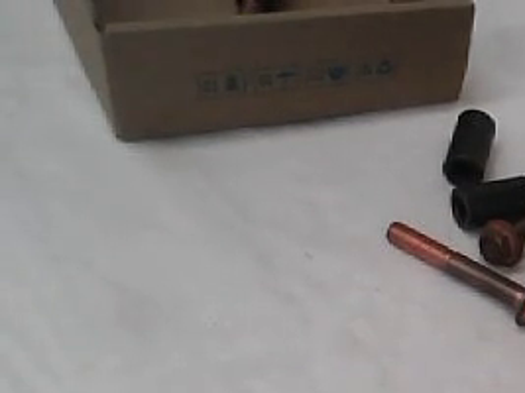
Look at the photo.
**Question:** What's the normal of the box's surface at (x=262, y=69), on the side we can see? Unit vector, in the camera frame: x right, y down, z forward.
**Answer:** x=0.30, y=0.67, z=-0.67

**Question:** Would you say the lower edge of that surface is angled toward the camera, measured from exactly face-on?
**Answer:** No.

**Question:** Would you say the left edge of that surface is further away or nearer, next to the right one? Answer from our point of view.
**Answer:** Nearer.

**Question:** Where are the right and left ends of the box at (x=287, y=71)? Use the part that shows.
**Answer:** (x=477, y=60) and (x=76, y=85)

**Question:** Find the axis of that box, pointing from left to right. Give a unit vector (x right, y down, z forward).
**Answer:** x=0.95, y=-0.17, z=0.26

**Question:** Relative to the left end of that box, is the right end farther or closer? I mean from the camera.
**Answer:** Farther.

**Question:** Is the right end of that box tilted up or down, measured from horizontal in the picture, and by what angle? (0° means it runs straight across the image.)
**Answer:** 4° up.

